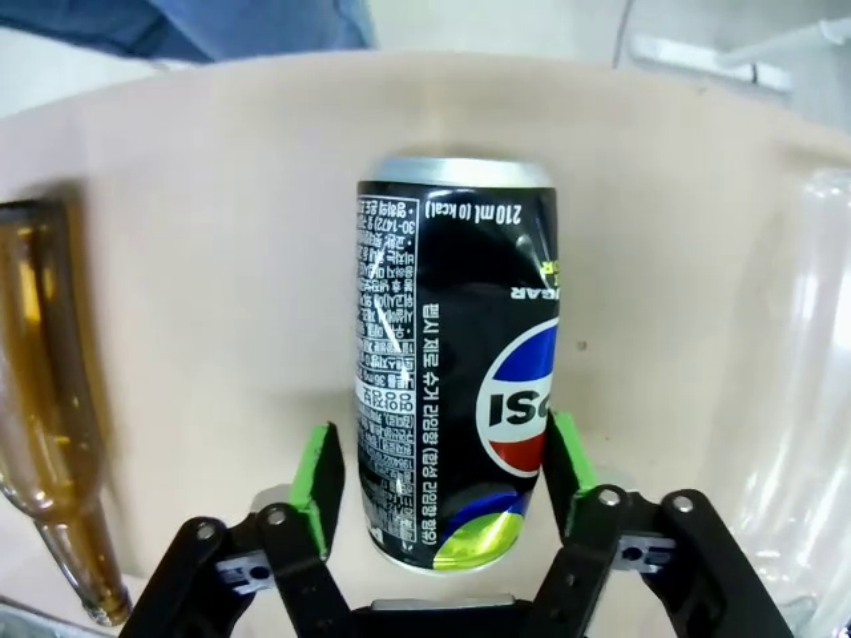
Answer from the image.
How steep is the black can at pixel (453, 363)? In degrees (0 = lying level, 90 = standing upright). 3°
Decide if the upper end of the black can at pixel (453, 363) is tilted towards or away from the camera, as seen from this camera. towards
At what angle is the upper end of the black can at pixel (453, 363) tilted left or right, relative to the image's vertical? right by 4°
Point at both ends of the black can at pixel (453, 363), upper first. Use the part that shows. (464, 157) and (438, 570)
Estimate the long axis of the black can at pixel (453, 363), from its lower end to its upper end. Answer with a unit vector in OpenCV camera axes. (0.05, -0.97, -0.22)
